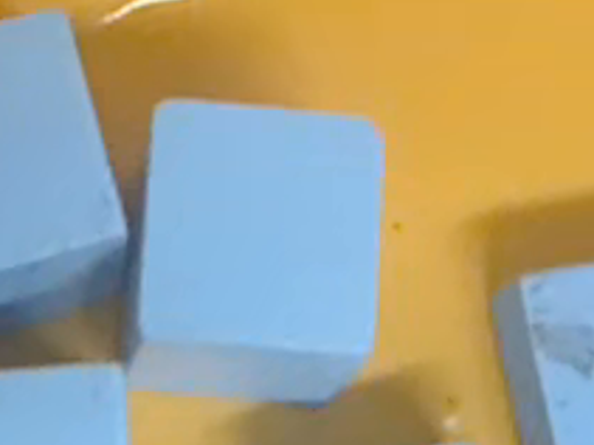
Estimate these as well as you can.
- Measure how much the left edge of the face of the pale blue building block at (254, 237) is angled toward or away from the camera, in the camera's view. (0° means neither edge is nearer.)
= toward by 9°
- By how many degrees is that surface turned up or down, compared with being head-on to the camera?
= up by 14°
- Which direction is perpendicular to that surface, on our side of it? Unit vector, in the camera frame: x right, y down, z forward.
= (0.18, -0.24, -0.95)
